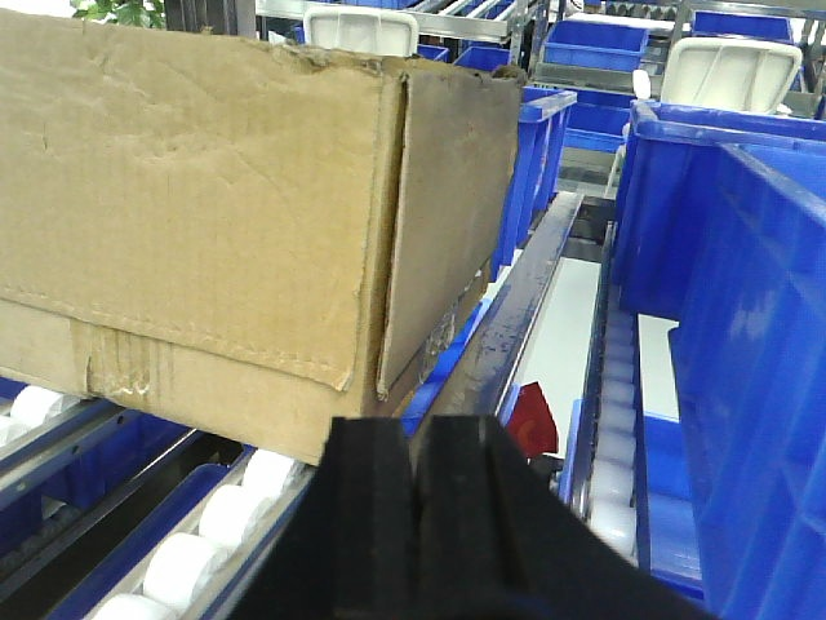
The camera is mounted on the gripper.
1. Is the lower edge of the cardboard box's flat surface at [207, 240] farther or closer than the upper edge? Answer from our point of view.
Farther
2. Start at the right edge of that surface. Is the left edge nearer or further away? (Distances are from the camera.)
Further away
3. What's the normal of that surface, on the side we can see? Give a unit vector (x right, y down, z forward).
[-0.32, 0.36, -0.88]
